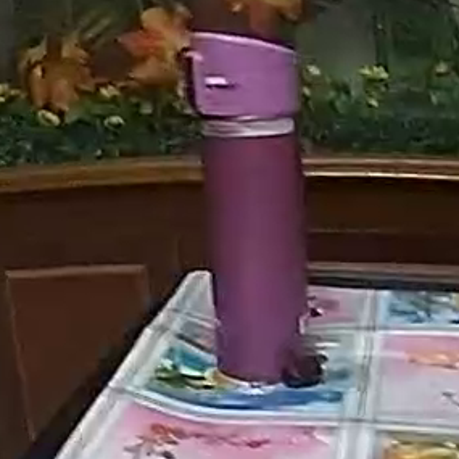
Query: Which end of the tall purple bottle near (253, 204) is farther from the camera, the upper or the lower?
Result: The lower end.
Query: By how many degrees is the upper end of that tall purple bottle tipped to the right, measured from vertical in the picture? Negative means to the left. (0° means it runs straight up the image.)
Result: -4
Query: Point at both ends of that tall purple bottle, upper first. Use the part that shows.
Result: (240, 30) and (263, 379)
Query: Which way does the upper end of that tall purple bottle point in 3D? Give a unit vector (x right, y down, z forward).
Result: [-0.06, -0.97, -0.25]
